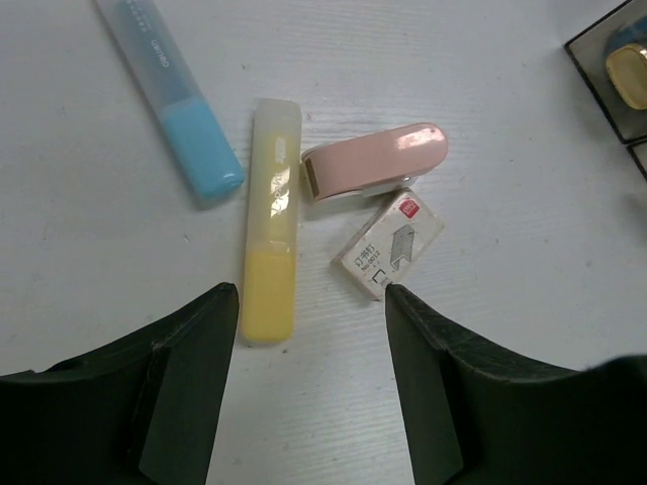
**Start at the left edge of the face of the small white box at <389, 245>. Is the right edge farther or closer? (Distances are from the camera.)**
farther

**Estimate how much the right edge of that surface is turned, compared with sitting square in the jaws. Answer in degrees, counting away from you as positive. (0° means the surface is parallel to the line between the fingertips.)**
13

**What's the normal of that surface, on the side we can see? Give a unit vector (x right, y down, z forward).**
(0.21, -0.10, -0.97)

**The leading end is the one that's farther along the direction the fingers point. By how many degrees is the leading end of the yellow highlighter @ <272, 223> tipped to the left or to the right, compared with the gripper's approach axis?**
2 degrees to the right

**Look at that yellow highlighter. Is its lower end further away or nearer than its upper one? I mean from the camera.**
nearer

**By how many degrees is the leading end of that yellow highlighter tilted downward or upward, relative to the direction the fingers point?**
32 degrees upward

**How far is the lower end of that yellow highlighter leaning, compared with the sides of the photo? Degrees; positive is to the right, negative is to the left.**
-2

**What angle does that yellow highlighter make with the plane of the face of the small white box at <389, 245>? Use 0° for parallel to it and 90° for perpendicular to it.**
1 degree

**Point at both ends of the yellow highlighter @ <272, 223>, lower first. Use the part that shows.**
<268, 343> and <276, 99>

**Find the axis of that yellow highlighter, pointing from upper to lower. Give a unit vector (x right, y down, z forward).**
(-0.02, 0.99, -0.13)

